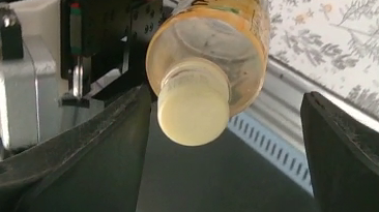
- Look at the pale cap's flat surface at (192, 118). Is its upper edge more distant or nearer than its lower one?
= nearer
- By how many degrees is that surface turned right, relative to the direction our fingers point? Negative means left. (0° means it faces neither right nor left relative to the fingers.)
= 6
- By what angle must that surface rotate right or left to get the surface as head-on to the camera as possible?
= 0°
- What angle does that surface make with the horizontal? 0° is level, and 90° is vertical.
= 50°
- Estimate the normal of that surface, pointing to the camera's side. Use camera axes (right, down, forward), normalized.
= [-0.01, 0.35, -0.94]
